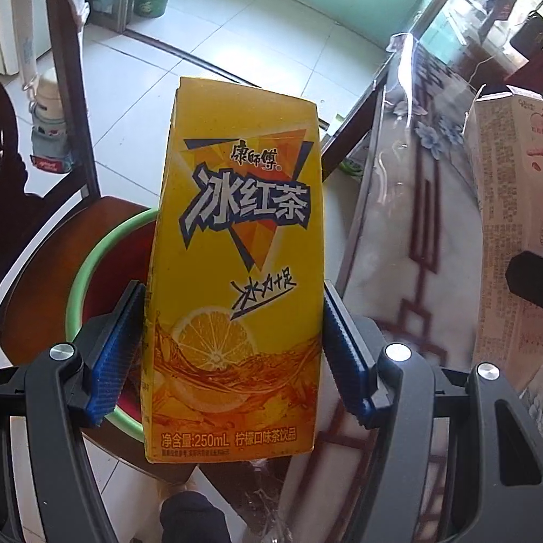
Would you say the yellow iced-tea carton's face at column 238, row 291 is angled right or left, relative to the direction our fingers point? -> Right
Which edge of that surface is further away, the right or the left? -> The right edge
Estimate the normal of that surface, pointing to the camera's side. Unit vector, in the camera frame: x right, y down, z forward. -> (0.36, -0.05, -0.93)
